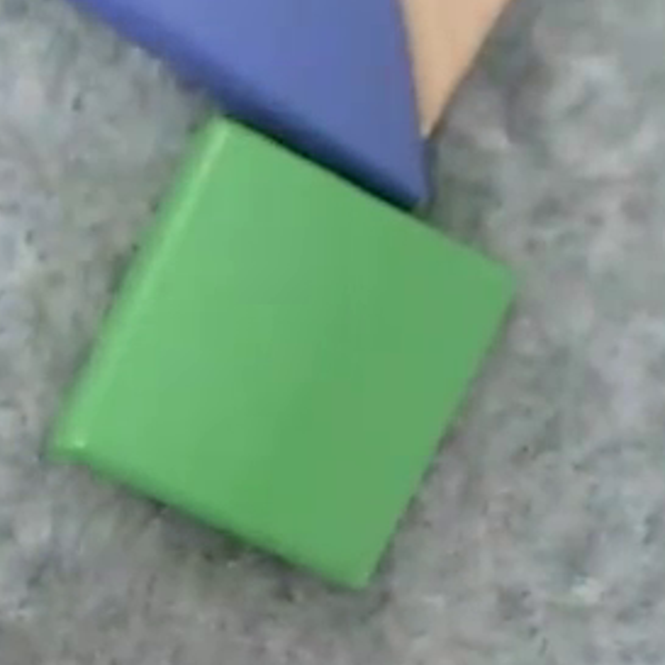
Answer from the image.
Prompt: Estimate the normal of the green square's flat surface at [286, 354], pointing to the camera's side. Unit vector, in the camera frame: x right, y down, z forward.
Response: (0.45, 0.04, -0.89)

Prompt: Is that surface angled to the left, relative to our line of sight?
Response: no

